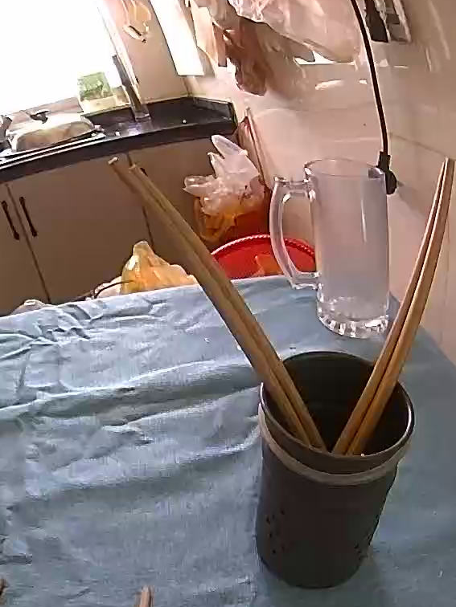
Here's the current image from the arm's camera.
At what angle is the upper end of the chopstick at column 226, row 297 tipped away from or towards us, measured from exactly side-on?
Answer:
19° towards us
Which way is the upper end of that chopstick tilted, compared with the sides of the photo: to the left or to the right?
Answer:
to the left
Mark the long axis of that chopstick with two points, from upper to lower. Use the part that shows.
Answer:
column 114, row 157 and column 314, row 453
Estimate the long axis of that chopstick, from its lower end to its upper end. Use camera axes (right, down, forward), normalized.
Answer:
(-0.54, -0.79, -0.30)
